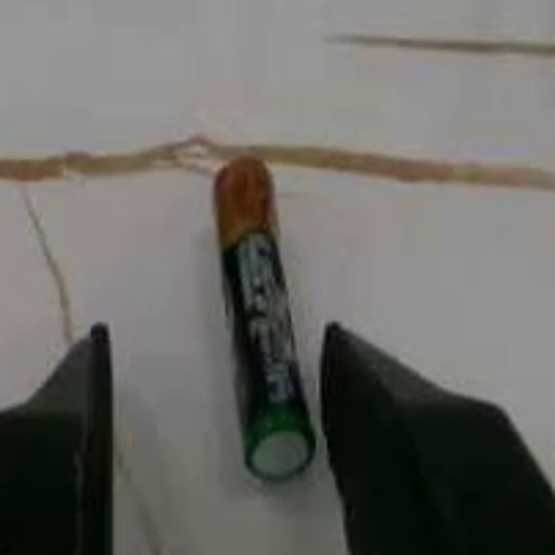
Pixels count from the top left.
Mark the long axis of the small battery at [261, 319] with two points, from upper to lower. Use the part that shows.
[237, 158] and [284, 478]
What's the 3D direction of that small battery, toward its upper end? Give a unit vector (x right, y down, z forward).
(-0.16, -0.72, 0.68)
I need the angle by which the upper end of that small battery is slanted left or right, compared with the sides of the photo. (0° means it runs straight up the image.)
8 degrees left
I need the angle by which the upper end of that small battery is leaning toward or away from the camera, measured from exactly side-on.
42 degrees away
